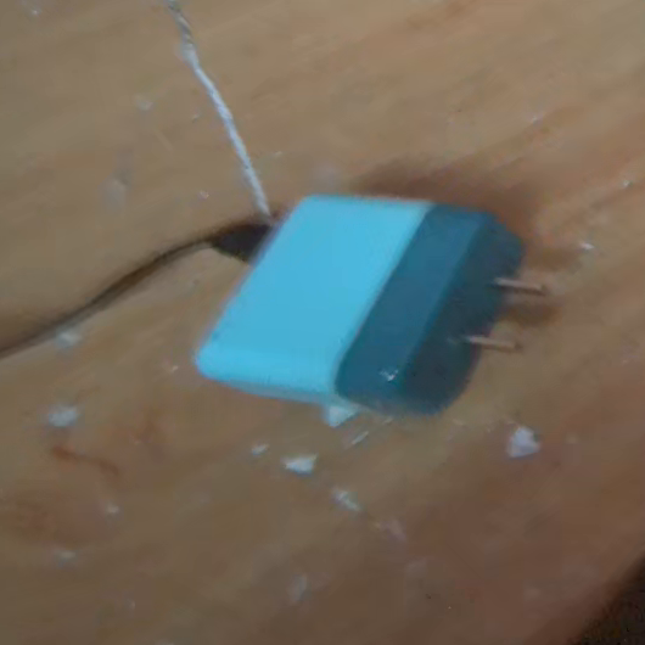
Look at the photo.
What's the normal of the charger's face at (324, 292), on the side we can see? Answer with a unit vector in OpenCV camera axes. [-0.54, -0.30, -0.78]
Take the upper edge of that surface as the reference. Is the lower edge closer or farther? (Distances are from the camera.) closer
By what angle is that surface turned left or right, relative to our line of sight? left by 35 deg
